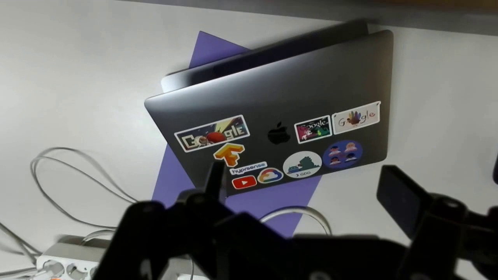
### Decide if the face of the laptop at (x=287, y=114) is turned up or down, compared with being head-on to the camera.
down

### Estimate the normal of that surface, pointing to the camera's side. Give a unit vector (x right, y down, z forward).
[0.06, 0.62, -0.79]

